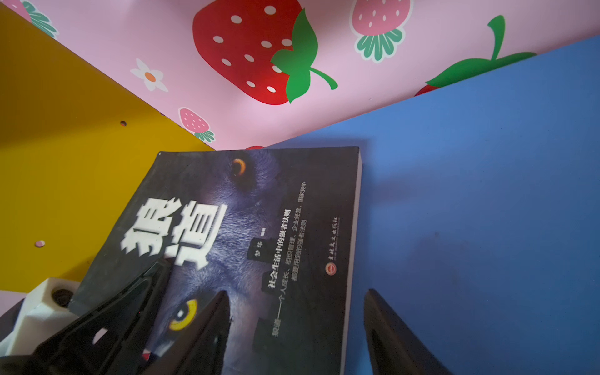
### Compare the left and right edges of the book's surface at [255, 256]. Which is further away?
the left edge

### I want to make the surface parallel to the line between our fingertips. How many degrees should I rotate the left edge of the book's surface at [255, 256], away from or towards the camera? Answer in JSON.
{"turn": "towards", "degrees": 20}

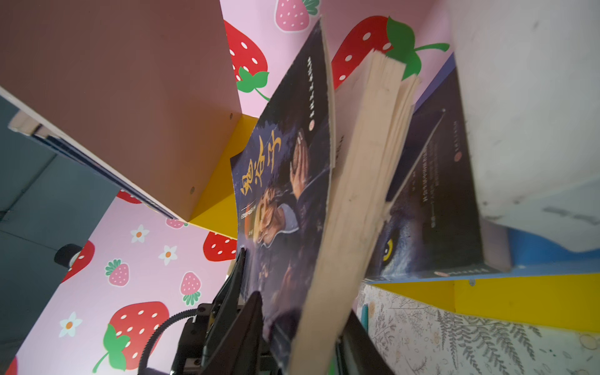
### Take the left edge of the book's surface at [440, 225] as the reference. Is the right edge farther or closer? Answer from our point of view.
closer

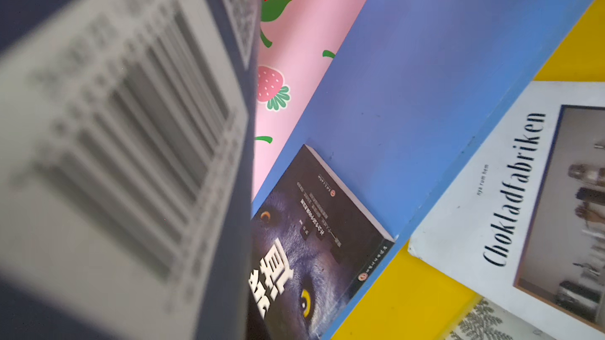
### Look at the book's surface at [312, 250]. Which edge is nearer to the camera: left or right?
the right edge

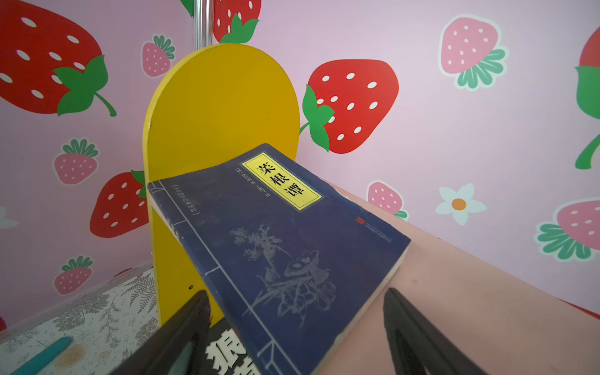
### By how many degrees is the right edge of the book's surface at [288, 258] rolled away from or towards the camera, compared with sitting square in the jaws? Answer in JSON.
{"direction": "away", "degrees": 6}

